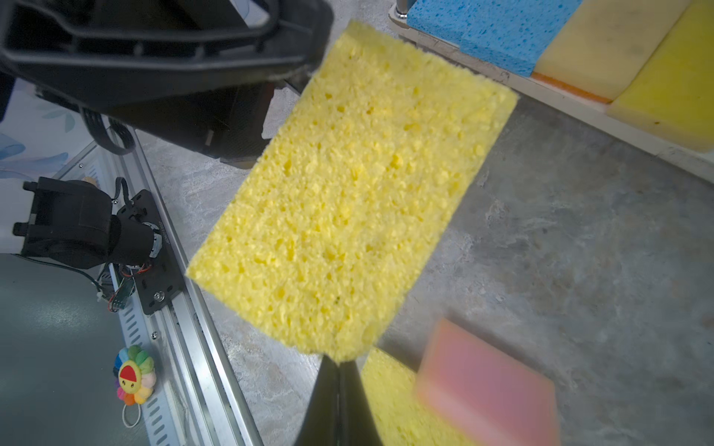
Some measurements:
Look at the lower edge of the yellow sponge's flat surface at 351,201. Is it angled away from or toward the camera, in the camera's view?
toward

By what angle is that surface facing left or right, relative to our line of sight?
left by 4 degrees

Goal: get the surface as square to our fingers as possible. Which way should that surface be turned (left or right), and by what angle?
turn it right by 9 degrees

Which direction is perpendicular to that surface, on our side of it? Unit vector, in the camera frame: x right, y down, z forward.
(-0.04, -0.15, -0.99)

